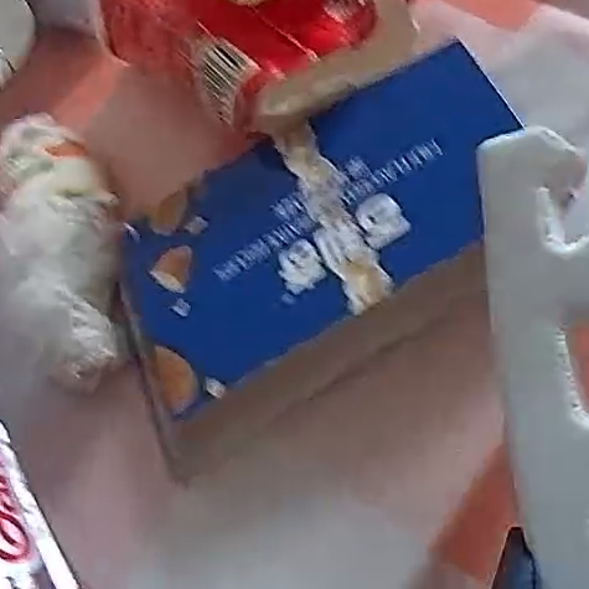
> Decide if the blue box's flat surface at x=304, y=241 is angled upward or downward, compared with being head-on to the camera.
Up.
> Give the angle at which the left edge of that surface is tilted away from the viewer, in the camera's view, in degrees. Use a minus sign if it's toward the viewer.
26
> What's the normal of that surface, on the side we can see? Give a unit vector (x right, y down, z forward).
x=-0.40, y=-0.43, z=-0.81
